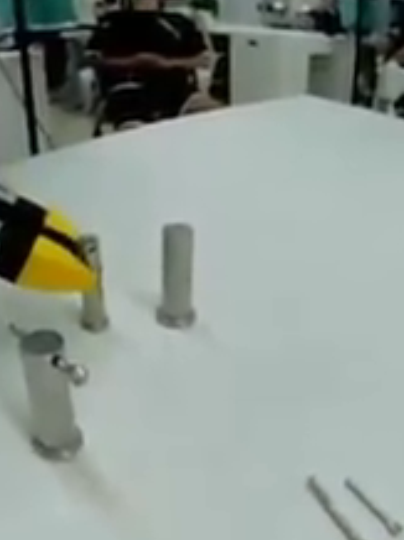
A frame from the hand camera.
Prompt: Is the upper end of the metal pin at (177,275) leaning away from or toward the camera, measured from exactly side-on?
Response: Toward.

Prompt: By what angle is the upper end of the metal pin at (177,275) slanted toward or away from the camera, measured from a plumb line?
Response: Away by 2°.

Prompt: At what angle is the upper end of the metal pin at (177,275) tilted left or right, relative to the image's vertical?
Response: Right by 1°.

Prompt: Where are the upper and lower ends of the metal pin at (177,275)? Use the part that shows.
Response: (177,223) and (176,327)

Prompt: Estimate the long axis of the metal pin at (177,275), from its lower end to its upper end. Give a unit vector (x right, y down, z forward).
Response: [0.04, -0.89, -0.46]

